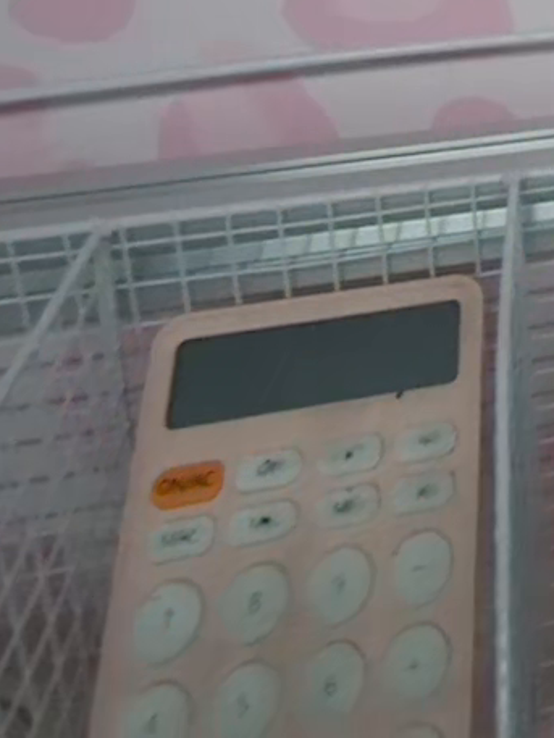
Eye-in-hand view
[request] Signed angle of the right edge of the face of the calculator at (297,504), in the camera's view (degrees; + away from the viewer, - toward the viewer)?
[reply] -10
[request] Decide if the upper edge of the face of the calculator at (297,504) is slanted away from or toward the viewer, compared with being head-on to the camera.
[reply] away from the viewer
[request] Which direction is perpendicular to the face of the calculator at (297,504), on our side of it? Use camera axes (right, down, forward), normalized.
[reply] (-0.18, -0.26, -0.95)
